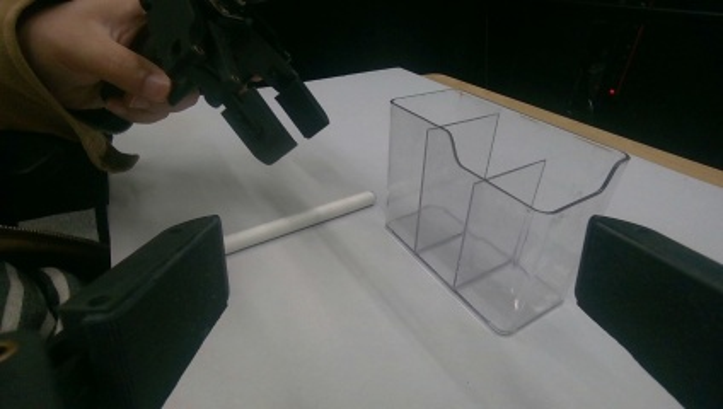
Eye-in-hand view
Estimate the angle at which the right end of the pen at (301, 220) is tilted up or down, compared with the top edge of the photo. up by 18 degrees
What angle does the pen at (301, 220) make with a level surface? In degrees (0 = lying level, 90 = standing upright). 0 degrees
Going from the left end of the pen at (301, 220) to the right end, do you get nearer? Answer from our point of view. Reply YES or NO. NO
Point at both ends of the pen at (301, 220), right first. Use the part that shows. (375, 197) and (223, 245)
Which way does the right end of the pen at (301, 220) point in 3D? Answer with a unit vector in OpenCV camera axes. [0.85, -0.28, 0.45]
